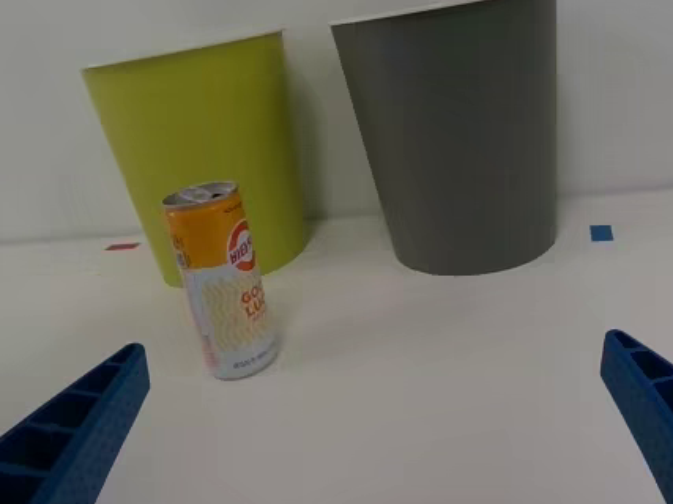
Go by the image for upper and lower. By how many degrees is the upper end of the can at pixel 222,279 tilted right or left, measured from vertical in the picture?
Left by 16 degrees

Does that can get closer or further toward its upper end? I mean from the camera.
Closer

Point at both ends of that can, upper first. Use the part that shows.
196,185 and 249,374

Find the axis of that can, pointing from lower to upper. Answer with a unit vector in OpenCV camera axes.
[-0.21, -0.91, -0.36]

